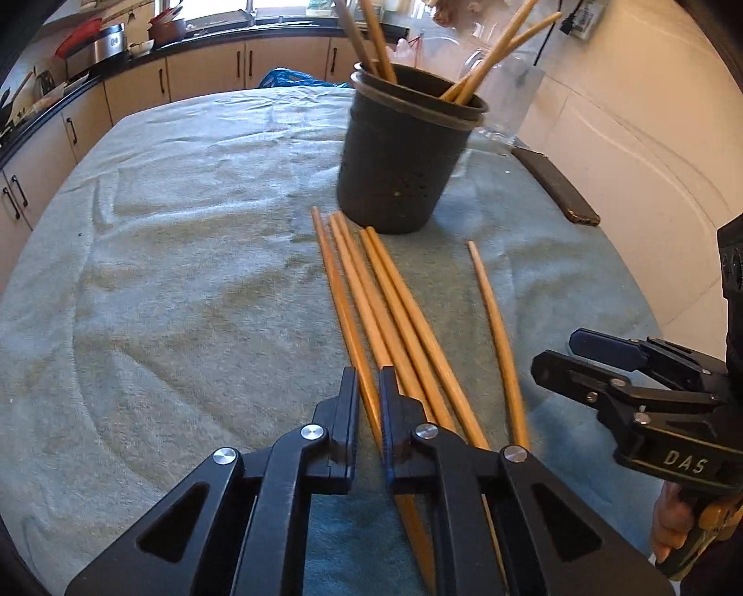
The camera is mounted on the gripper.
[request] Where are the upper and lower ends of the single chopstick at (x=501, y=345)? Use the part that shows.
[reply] (x=470, y=240) and (x=521, y=452)
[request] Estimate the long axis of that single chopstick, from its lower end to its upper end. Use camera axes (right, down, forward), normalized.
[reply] x=-0.03, y=-0.82, z=0.56
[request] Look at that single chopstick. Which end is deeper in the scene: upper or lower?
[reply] Upper
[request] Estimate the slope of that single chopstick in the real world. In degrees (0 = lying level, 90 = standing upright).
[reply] 1 degree
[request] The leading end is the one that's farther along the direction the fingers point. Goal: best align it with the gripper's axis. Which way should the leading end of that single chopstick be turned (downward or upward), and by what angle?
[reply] Turn it down by 41 degrees
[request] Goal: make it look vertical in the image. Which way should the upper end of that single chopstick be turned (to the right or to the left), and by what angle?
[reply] Turn it right by 14 degrees
